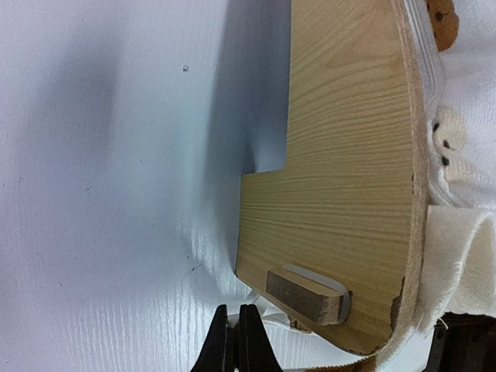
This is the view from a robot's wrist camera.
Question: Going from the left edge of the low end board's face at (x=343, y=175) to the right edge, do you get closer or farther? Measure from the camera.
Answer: closer

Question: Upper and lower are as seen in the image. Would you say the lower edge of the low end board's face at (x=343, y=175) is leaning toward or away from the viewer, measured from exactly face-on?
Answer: toward

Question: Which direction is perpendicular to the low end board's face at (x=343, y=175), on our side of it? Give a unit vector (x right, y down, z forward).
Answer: [-0.90, -0.12, -0.42]

